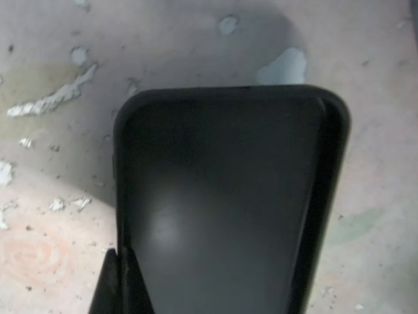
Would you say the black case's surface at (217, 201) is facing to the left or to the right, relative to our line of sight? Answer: Right.
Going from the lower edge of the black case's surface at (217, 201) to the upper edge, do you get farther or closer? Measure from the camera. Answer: Closer.
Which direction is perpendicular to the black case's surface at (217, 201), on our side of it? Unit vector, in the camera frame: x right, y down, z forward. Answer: x=0.39, y=0.44, z=-0.81
